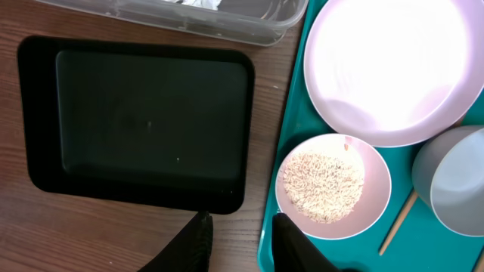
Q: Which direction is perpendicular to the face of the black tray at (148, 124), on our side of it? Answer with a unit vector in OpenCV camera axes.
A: [-0.09, 0.19, -0.98]
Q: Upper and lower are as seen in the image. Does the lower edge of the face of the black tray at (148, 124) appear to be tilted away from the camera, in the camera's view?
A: Yes.
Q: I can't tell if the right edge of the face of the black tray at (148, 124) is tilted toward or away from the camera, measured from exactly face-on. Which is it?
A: Toward.
